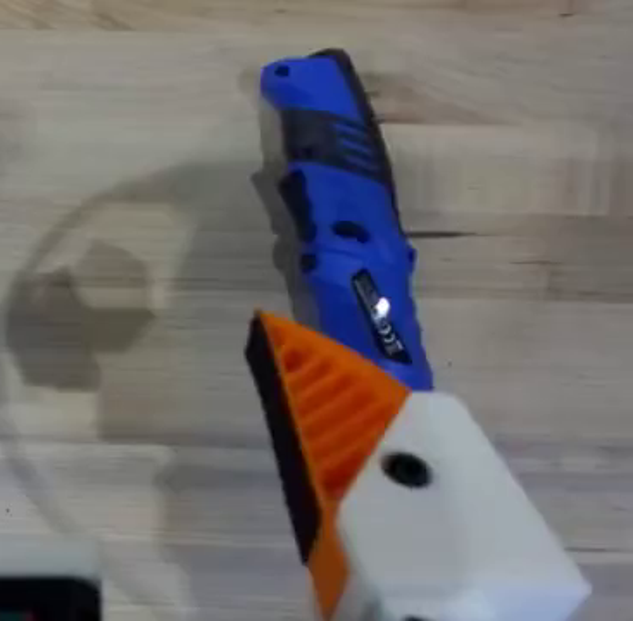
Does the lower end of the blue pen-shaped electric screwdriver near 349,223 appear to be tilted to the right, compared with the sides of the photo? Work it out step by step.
Ends: lower 391,395; upper 307,49
Result: Yes
